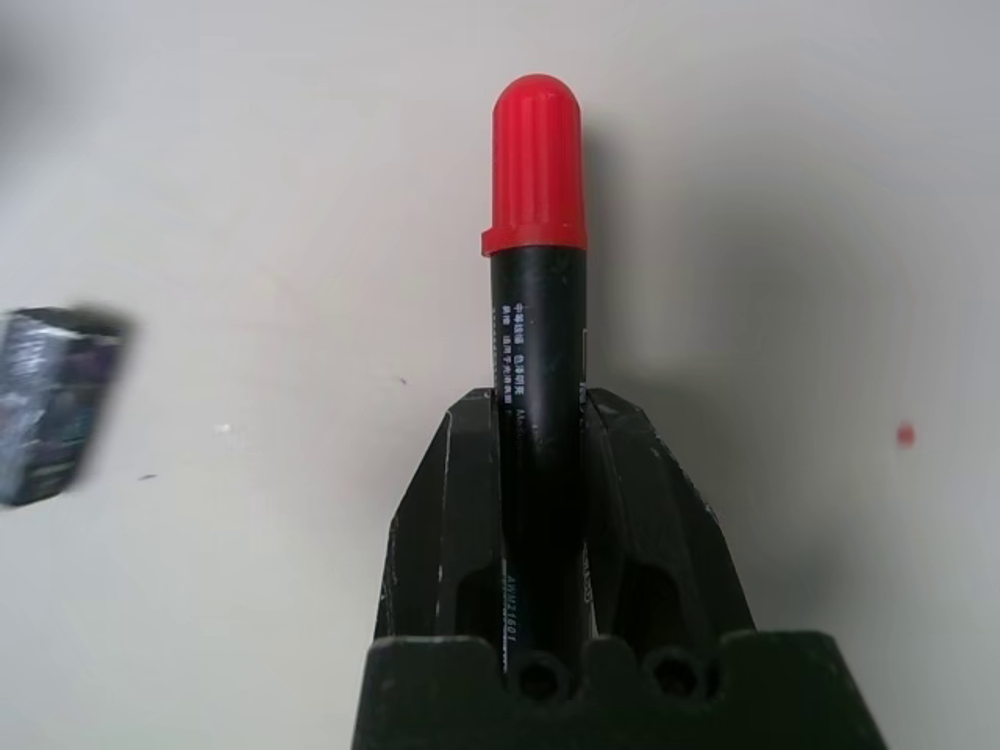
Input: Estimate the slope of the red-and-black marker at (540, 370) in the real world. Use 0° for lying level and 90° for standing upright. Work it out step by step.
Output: Ends: upper (532, 75); lower (548, 665)
Axis, lower to upper (right, down, forward): [-0.03, -1.00, -0.03]
Up: [0.02, -0.01, -1.00]
Result: 3°
